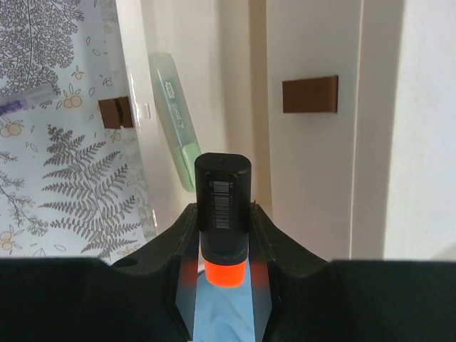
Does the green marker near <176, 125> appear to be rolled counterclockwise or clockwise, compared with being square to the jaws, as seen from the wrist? counterclockwise
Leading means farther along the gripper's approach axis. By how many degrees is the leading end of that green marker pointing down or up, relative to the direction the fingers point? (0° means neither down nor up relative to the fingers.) 56 degrees up
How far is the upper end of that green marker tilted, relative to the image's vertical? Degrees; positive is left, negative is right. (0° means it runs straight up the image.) 13
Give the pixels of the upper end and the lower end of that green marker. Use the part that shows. <159, 52> and <192, 192>
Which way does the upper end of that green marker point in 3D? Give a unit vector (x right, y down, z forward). (-0.19, -0.95, -0.26)
